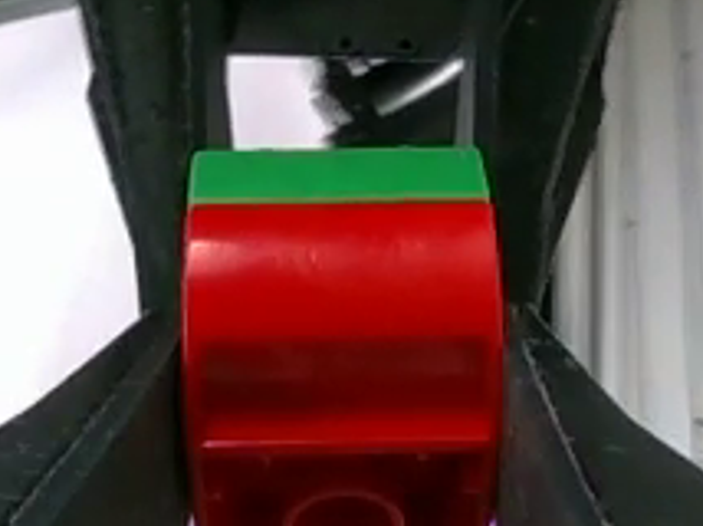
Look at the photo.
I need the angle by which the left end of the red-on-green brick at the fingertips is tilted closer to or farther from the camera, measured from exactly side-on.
6° closer to the camera
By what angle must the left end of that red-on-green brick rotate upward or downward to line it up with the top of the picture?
turn it 1° upward
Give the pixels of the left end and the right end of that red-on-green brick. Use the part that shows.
(191, 179) and (487, 172)
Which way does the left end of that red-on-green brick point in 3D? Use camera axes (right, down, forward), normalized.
x=-0.99, y=0.03, z=-0.10
